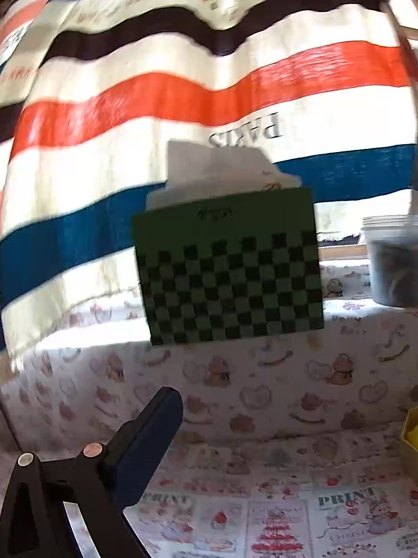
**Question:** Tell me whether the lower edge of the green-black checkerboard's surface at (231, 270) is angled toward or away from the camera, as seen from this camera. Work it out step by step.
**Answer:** Normal (right, down, forward): x=-0.22, y=0.17, z=-0.96
Result: away

